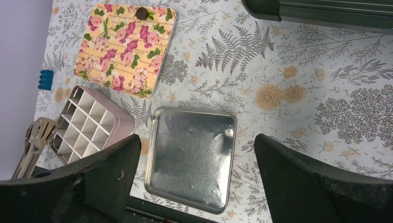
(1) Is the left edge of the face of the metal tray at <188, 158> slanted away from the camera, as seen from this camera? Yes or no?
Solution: Yes.
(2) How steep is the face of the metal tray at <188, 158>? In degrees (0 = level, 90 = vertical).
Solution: 0°.
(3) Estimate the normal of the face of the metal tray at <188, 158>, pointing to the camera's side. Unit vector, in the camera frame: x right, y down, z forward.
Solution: (-0.43, -0.12, -0.90)
